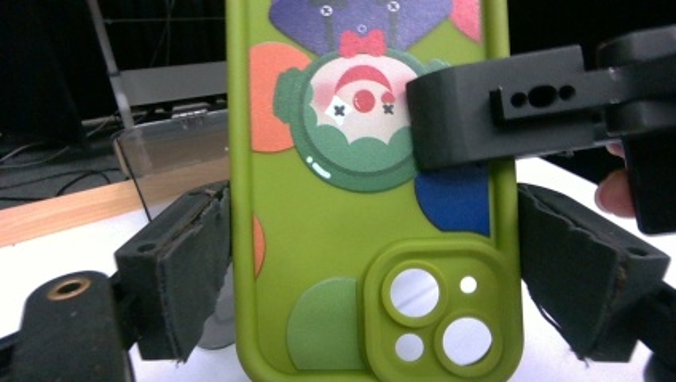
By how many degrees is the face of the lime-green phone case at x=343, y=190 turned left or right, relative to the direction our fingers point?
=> 1 degree left
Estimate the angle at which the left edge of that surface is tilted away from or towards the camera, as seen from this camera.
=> 0 degrees
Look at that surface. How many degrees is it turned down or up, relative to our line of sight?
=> 6 degrees up
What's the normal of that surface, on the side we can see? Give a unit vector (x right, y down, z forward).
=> x=-0.01, y=-0.11, z=-0.99
